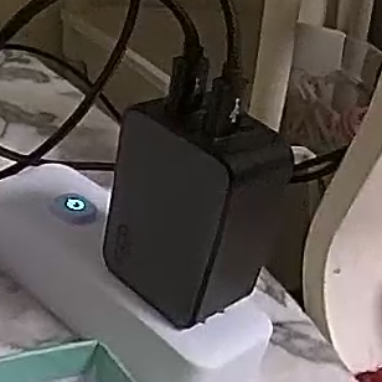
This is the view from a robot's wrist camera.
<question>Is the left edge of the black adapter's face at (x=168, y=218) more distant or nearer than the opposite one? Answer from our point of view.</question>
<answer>more distant</answer>
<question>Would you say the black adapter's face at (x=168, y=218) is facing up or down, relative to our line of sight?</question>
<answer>down</answer>
